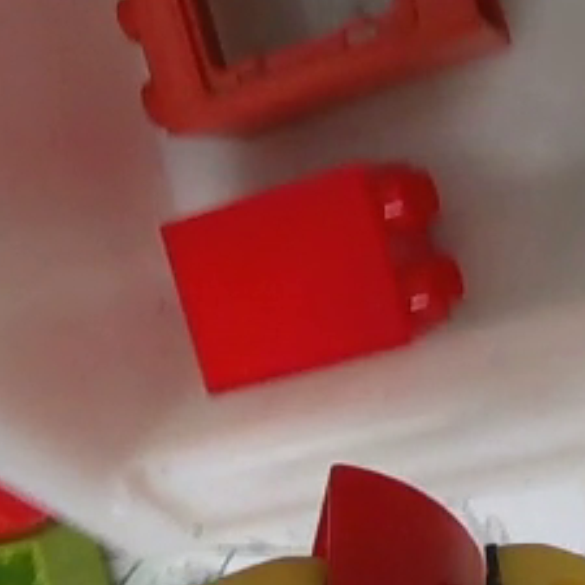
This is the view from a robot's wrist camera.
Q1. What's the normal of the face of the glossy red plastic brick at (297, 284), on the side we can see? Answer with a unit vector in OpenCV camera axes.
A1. (-0.32, 0.10, -0.94)

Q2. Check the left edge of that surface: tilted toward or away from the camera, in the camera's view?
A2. away

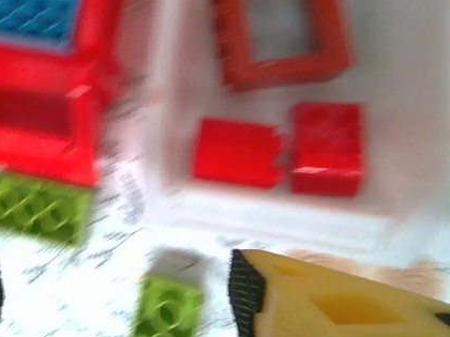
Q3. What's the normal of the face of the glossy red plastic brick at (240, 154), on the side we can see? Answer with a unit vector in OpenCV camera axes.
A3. (0.10, -0.05, -0.99)

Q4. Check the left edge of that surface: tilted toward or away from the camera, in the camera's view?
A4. toward

